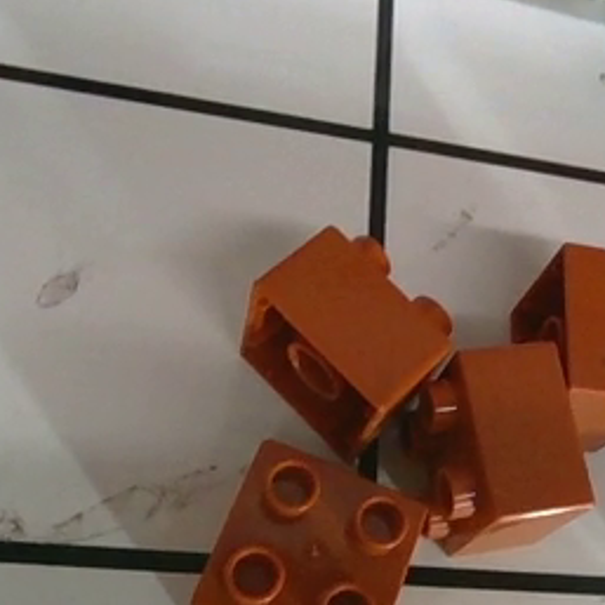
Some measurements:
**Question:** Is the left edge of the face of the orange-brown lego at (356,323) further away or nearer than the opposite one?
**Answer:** Nearer.

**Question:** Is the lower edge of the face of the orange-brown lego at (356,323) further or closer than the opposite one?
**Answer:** Closer.

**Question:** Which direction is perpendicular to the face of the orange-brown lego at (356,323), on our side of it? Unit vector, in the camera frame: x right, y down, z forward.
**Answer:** x=0.08, y=-0.43, z=-0.90

